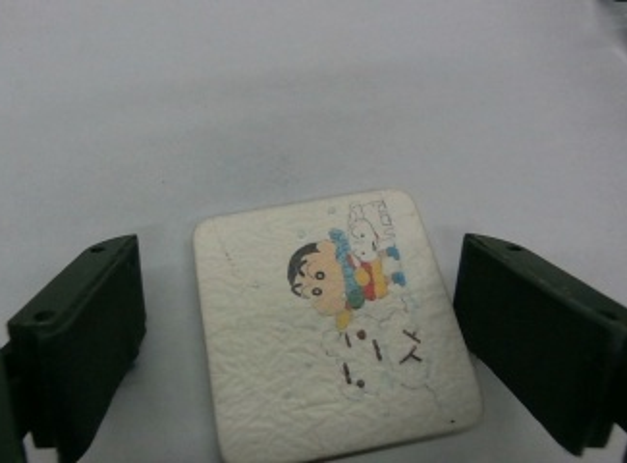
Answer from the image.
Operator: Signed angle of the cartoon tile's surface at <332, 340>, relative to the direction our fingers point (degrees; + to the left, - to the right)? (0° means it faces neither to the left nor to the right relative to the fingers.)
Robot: -2
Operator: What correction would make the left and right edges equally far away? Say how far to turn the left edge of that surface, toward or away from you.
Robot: Turn it 11 degrees away from me
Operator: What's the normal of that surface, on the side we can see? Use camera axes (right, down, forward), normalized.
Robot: [0.14, -0.34, -0.93]
